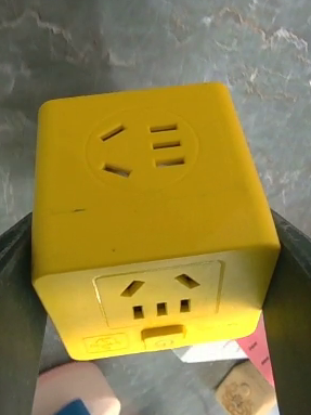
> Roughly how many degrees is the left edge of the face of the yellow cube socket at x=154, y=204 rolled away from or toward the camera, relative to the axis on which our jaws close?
0°.
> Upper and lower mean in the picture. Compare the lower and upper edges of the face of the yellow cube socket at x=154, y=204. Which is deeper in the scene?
Upper.
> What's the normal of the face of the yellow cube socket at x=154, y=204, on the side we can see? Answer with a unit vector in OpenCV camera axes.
[-0.02, -0.50, -0.86]
